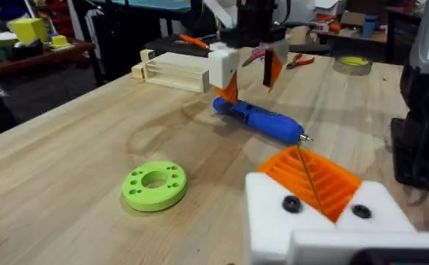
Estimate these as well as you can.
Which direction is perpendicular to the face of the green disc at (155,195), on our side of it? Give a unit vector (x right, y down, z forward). x=-0.04, y=-0.84, z=-0.55
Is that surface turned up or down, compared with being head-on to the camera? Up.
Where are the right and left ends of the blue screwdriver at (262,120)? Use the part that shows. (312,140) and (213,101)
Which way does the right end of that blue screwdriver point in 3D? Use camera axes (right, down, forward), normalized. x=0.70, y=0.34, z=-0.62
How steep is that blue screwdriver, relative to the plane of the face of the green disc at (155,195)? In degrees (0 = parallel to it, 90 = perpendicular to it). 2°.
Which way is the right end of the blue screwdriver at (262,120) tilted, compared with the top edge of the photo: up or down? Down.
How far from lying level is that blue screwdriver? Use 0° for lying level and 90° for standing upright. 1°.
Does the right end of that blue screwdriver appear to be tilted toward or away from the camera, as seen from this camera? Toward.
